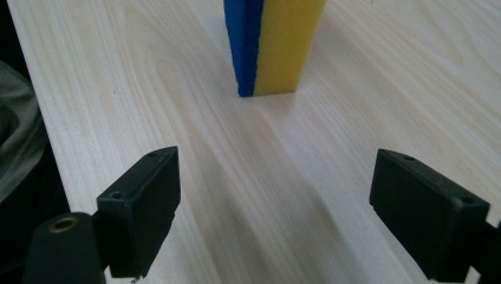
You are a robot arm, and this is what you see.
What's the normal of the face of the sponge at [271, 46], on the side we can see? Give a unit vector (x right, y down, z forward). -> x=0.14, y=0.91, z=-0.39
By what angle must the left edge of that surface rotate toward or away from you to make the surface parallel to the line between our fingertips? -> Turn it away from me by 8 degrees
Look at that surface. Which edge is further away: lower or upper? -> The lower edge
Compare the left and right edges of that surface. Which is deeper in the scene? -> The right edge
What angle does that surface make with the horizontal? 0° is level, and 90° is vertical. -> 89 degrees
